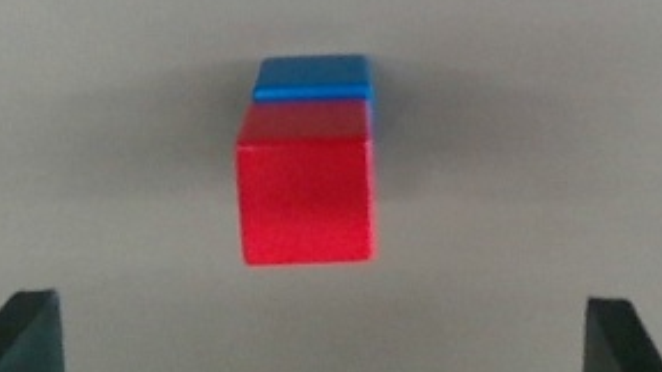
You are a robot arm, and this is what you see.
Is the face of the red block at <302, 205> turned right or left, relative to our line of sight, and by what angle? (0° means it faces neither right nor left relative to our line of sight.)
2 deg left
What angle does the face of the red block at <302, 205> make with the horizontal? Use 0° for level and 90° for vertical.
1 deg
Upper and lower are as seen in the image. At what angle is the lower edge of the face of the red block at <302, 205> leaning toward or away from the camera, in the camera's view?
24 deg away
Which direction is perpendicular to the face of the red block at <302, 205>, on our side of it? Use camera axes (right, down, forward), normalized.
x=0.00, y=0.39, z=-0.92
